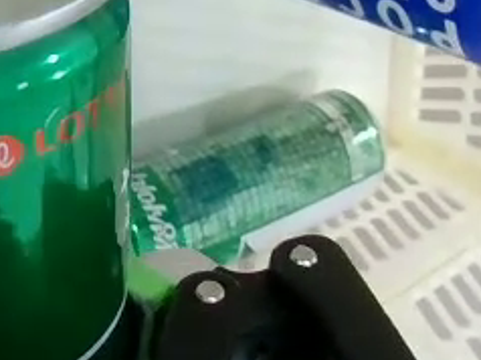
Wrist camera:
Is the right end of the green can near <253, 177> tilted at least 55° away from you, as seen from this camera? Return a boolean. false
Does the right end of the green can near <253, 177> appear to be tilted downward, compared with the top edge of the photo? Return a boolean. false
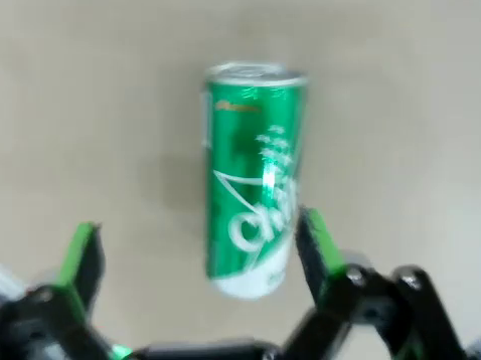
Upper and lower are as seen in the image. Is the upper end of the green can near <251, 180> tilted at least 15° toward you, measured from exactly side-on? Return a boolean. true
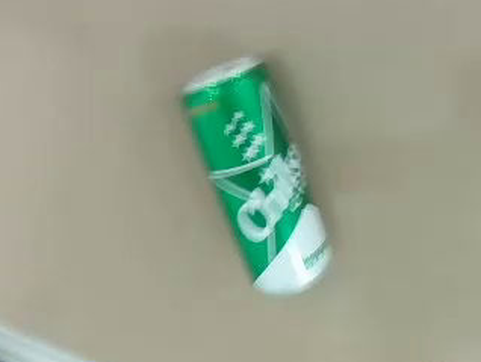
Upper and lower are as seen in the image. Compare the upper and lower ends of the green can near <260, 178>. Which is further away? the lower end
